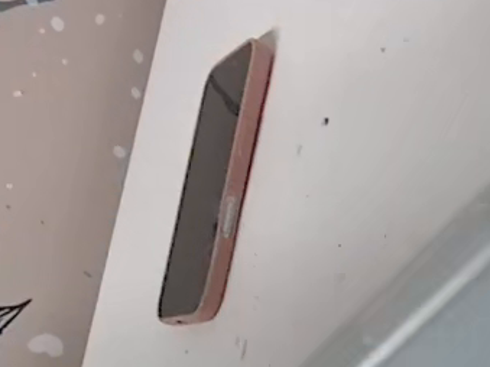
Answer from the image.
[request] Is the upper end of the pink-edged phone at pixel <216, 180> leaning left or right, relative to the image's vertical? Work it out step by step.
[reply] Ends: upper <249, 28>; lower <184, 326>
Result: Right
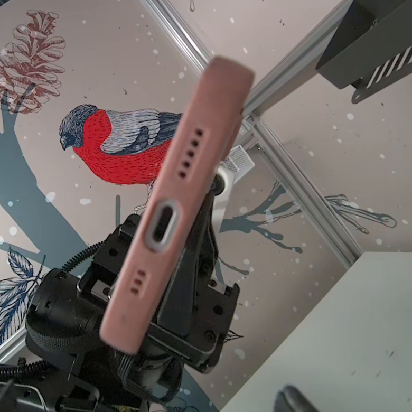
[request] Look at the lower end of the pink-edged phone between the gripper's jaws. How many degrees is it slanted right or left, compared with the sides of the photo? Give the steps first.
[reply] Ends: lower <110, 345>; upper <238, 63>
Result: 24 deg left
